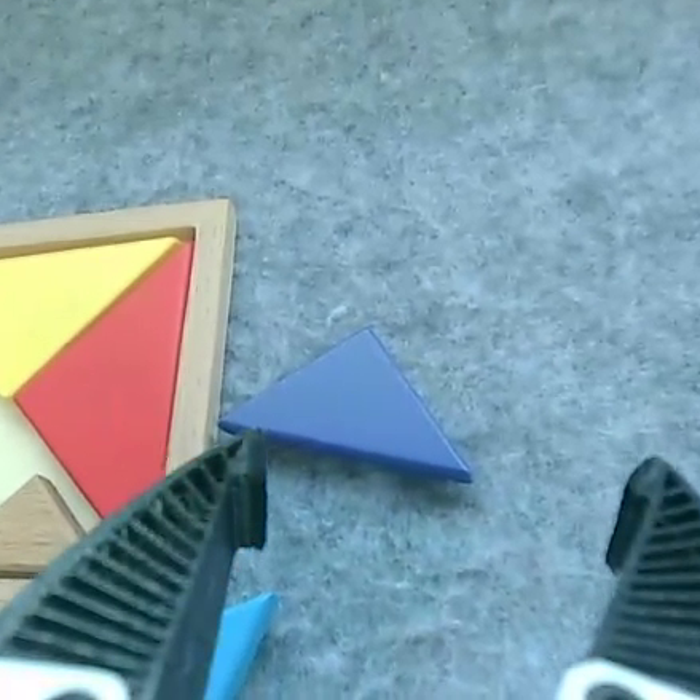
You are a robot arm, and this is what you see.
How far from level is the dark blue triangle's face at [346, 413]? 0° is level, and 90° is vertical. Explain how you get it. Normal (right, down, forward): x=-0.21, y=-0.42, z=-0.88
Up: x=-0.18, y=-0.41, z=-0.89
Result: 2 degrees
